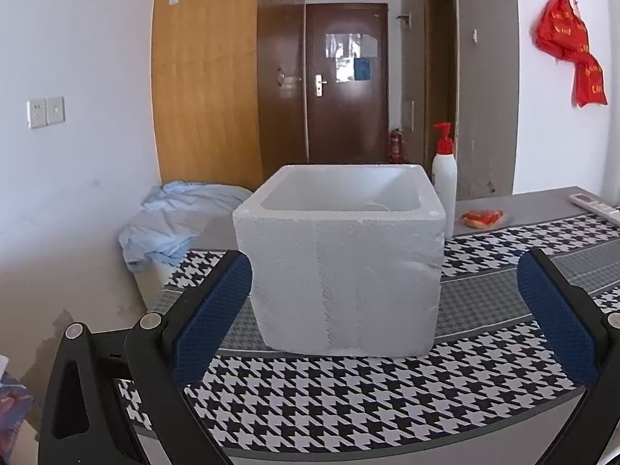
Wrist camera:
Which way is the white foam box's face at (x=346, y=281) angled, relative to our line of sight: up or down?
down
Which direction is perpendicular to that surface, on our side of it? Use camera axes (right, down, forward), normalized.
[-0.22, 0.44, -0.87]
